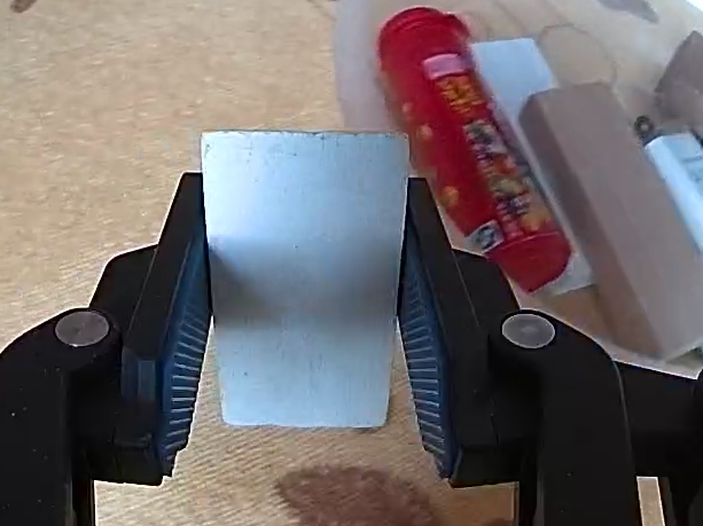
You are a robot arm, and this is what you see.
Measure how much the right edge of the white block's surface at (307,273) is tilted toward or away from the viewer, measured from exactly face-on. 0°
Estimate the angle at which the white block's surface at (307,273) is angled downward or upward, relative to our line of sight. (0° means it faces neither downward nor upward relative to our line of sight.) Down by 33°
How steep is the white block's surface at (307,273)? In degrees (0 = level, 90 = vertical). 59°
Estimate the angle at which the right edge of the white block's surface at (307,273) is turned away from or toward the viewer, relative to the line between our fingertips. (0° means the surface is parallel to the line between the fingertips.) Toward by 1°
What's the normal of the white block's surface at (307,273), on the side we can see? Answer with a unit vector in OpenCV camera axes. x=0.06, y=0.53, z=-0.84
